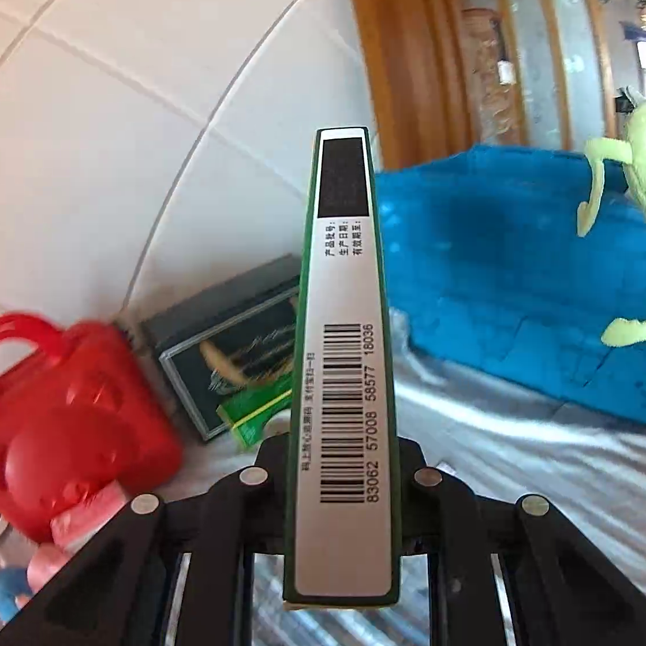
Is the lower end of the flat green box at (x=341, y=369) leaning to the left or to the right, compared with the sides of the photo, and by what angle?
1° right
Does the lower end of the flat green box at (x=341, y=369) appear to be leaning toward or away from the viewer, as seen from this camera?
Toward
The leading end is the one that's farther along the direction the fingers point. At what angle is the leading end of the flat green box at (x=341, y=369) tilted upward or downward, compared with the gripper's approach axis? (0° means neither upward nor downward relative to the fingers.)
44° up
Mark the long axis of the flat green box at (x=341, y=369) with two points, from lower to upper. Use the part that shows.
(x=345, y=608) and (x=336, y=127)
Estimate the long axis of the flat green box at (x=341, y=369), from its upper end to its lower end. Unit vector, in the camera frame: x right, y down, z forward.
[-0.01, 0.86, -0.50]
